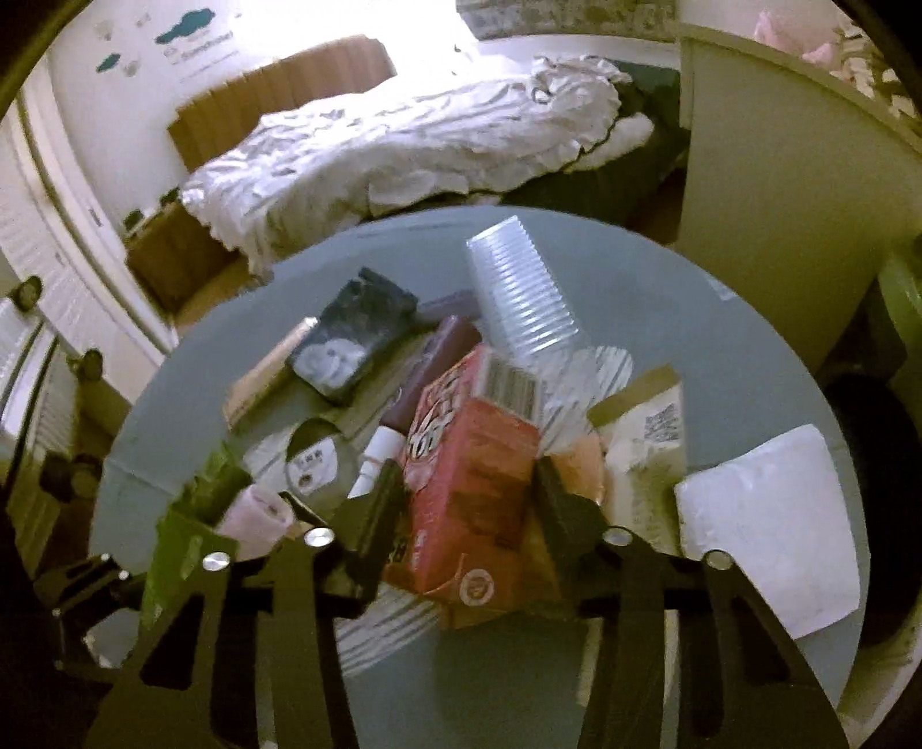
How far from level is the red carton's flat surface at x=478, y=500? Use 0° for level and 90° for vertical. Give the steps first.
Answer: Normal (right, down, forward): [0.50, -0.36, -0.79]
Up: [-0.18, -0.56, -0.81]
Result: 41°.
